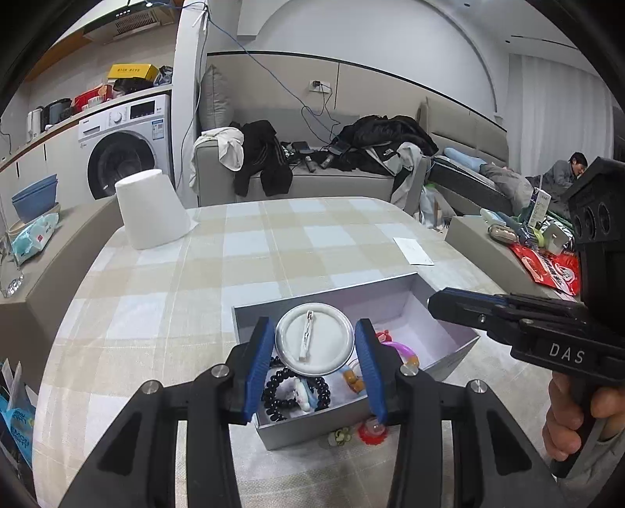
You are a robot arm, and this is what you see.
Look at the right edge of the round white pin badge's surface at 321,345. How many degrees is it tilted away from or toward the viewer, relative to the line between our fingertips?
Toward the viewer by 4°.
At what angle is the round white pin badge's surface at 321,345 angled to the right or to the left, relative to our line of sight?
To the left by 1°.
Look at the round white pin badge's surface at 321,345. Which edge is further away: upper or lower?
The upper edge.
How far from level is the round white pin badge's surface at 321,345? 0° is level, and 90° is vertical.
22°.
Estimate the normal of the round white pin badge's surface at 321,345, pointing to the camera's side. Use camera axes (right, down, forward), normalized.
x=-0.05, y=-0.61, z=-0.79
